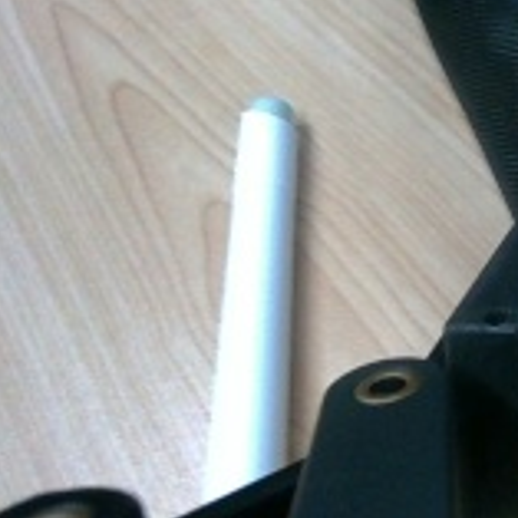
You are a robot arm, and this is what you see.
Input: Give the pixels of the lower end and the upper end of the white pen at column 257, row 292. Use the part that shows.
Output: column 243, row 496 and column 270, row 99
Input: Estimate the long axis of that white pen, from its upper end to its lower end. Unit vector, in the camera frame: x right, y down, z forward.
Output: x=-0.04, y=0.82, z=-0.56
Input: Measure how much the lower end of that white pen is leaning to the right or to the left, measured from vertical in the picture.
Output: Left by 4°
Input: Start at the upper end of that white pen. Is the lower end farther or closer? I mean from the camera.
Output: Closer
